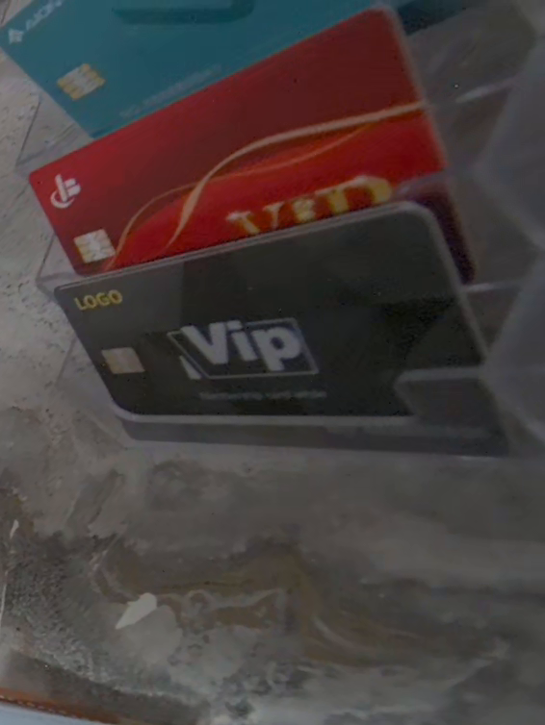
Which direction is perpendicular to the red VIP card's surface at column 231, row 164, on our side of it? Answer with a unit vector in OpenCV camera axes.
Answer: [-0.58, 0.47, -0.66]
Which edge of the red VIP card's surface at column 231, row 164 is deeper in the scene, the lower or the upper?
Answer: the lower edge
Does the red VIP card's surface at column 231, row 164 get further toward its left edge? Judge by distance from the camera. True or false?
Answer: true
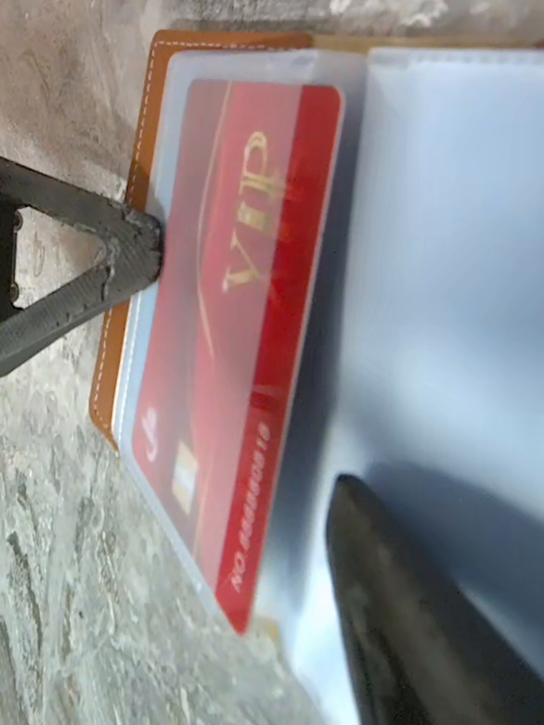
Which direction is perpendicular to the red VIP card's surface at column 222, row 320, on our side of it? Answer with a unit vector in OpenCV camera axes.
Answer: [-0.82, 0.03, -0.58]
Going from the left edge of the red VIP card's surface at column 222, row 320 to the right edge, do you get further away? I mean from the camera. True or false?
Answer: false
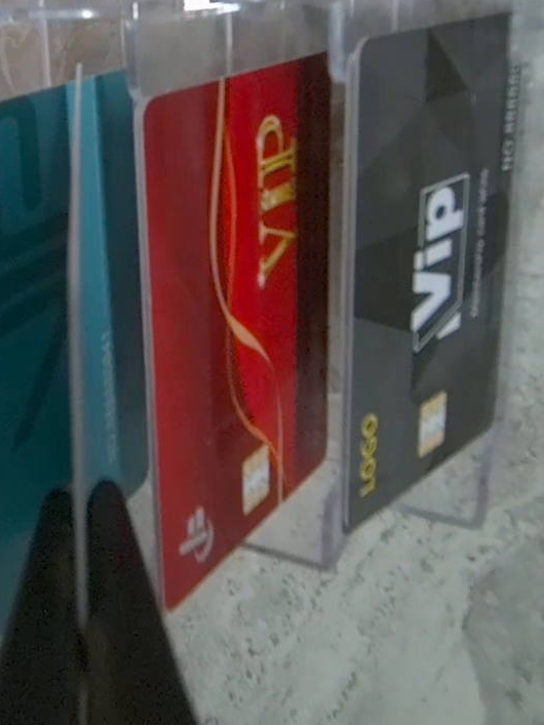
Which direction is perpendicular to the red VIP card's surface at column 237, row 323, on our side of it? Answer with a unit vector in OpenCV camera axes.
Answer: [0.79, 0.32, -0.52]
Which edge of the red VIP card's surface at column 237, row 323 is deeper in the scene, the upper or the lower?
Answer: the lower edge
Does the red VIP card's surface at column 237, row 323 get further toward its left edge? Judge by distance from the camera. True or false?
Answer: false
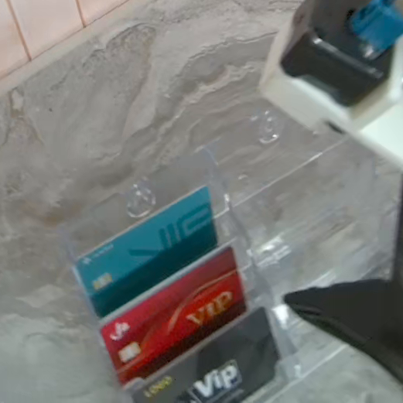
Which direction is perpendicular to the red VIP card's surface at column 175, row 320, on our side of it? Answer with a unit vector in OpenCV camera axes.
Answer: [0.45, 0.57, -0.69]
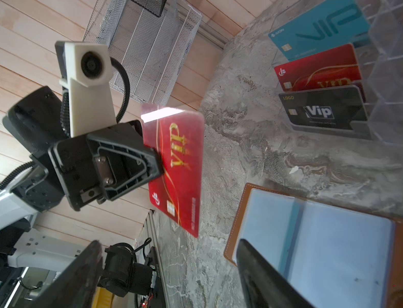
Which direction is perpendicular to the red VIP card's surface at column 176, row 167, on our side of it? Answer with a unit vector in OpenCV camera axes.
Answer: [-0.59, 0.32, -0.74]
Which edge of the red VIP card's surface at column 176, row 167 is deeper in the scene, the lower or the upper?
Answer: the lower edge
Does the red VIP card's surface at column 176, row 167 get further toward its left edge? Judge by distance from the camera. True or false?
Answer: true
